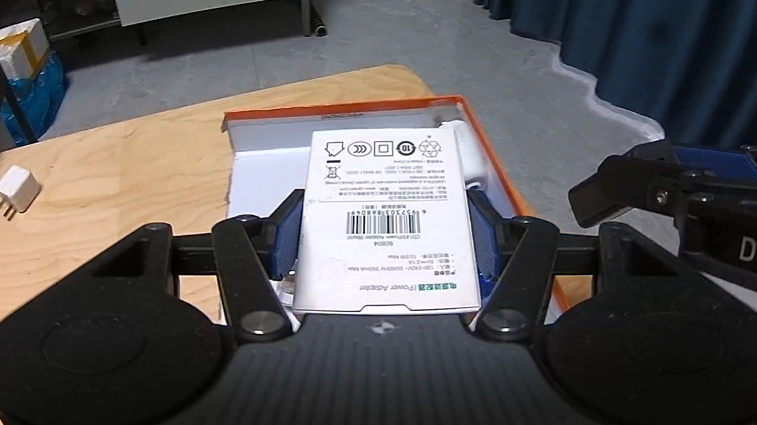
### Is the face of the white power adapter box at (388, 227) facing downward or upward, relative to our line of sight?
up

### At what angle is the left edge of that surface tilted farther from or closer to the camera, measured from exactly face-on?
0°

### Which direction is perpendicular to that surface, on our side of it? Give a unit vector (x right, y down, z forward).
x=-0.02, y=-0.48, z=-0.88

